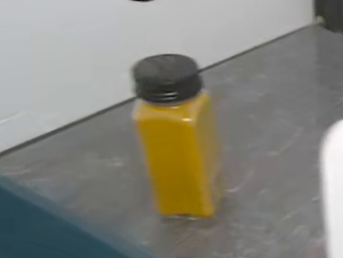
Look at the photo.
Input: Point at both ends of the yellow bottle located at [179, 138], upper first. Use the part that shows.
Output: [161, 54] and [196, 219]
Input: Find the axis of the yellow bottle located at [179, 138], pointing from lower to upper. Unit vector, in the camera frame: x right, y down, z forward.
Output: [-0.16, -0.88, -0.45]
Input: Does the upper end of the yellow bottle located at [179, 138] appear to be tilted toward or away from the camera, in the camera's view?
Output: toward the camera
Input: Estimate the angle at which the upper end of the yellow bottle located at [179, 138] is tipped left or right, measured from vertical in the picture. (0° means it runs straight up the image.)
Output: left by 12 degrees
